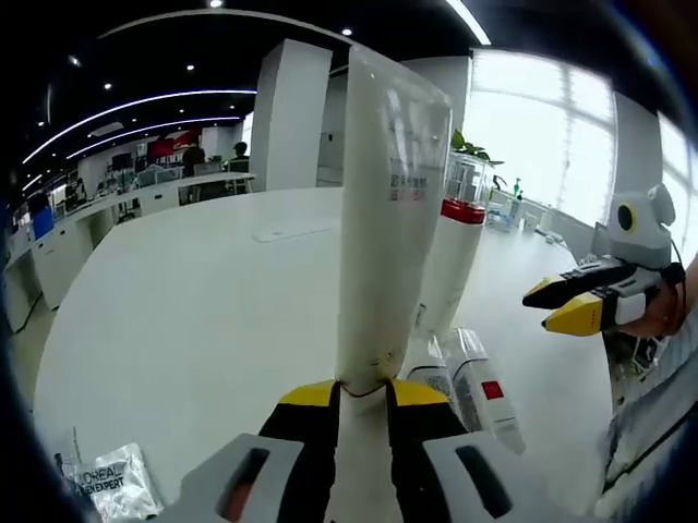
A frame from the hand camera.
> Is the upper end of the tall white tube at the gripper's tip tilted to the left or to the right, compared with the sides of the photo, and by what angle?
Right by 6°
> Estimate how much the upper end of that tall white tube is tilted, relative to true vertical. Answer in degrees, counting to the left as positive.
2
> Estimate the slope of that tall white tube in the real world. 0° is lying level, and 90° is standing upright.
87°
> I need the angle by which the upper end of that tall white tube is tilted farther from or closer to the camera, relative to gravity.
Farther by 1°
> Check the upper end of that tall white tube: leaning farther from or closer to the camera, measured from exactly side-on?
Closer
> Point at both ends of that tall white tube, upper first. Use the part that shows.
x=401, y=48 and x=365, y=396
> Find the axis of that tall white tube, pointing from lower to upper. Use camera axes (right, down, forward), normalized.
(0.04, -0.91, -0.40)
